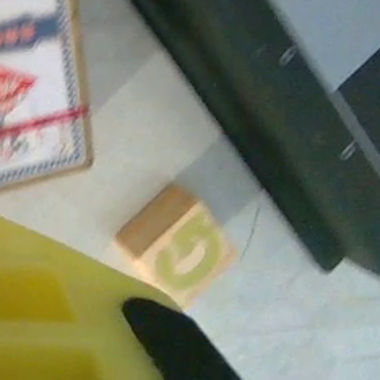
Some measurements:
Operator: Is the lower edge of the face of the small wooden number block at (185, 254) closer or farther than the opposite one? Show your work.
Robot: Normal (right, down, forward): x=0.57, y=0.37, z=-0.73
Result: farther
